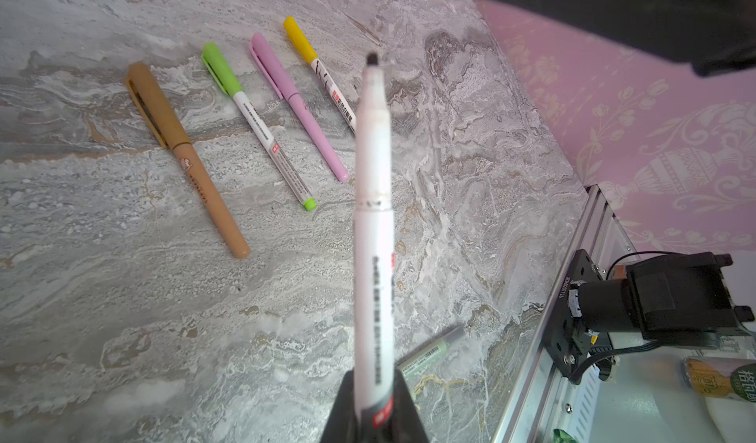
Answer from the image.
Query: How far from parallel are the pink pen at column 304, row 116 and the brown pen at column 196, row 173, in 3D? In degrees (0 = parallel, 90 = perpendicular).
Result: 4 degrees
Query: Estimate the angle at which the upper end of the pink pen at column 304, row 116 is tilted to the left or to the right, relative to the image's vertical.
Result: left by 33 degrees
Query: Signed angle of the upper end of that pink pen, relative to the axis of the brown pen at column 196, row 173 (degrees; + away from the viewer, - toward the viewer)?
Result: -2
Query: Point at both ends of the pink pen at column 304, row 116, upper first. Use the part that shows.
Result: column 251, row 36 and column 346, row 180
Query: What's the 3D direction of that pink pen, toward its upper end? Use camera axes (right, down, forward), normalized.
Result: [-0.57, -0.82, -0.06]
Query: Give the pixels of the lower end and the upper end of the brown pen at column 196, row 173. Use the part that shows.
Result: column 246, row 256 and column 129, row 64
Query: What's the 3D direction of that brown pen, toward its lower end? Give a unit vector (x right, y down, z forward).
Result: [0.53, 0.85, 0.02]
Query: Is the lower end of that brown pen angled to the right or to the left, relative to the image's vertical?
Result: right
